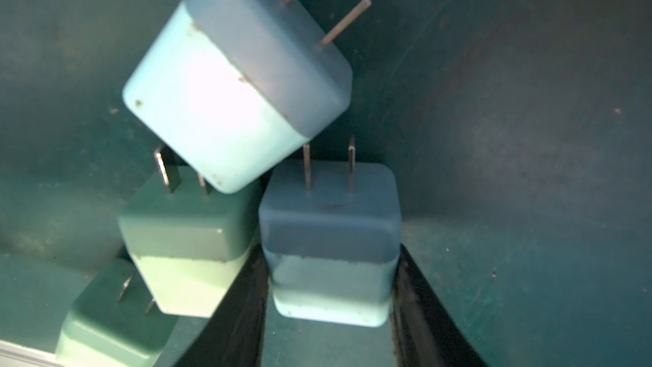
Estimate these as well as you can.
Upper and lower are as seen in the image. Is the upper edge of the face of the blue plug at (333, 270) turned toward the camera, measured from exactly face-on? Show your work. Normal (right, down, forward): x=-0.13, y=0.56, z=-0.82
Result: Yes.
